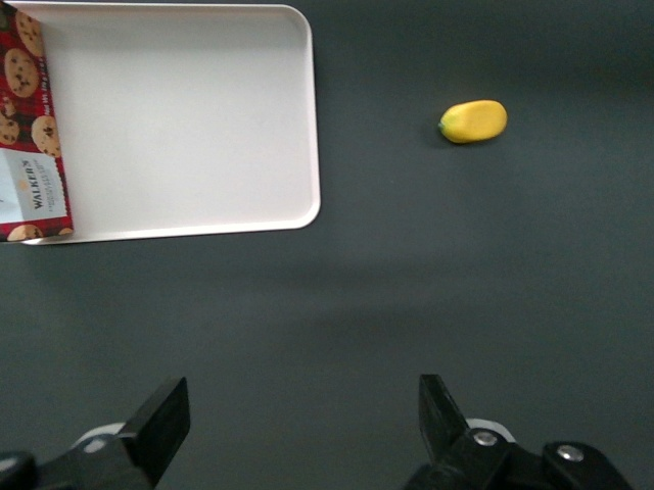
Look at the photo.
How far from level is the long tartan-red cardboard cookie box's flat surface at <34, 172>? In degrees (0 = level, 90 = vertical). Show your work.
Normal (right, down, forward): [1.00, -0.10, 0.02]
Up: [0.12, 0.14, -0.98]
Result: 85 degrees

